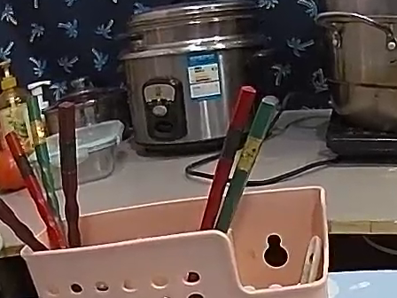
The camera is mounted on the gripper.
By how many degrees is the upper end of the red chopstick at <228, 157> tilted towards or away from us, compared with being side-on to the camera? towards us by 22°
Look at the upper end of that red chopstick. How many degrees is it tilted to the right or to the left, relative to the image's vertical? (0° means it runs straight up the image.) to the right by 18°
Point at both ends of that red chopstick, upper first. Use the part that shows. <252, 86> and <205, 230>
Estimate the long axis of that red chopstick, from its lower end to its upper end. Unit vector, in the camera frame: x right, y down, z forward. x=0.24, y=-0.90, z=-0.37
